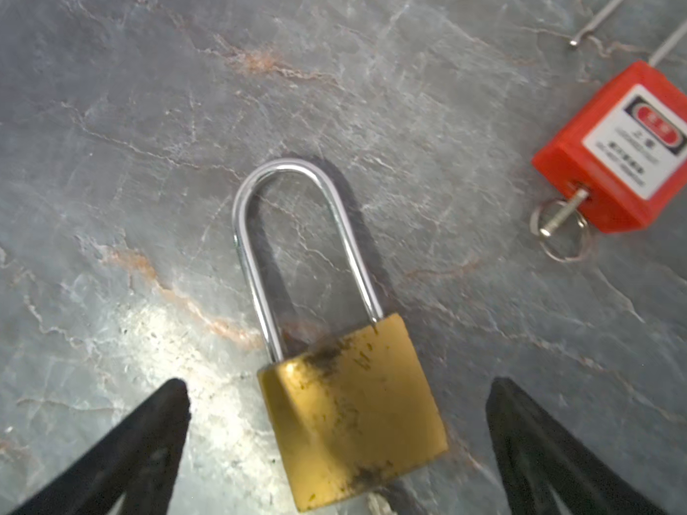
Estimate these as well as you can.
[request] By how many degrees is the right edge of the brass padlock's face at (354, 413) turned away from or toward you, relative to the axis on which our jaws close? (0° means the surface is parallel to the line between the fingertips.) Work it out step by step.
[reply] Normal (right, down, forward): x=-0.05, y=0.00, z=-1.00
Line between the fingertips: x=1.00, y=-0.01, z=0.03
Result: 5 deg toward me.
